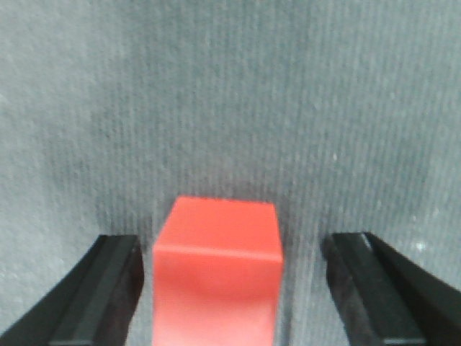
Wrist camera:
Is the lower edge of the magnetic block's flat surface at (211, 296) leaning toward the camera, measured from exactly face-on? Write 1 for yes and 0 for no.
0
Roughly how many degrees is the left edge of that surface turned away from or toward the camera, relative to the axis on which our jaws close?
5 degrees away
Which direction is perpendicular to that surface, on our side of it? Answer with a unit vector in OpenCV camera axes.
[-0.07, 0.32, -0.95]
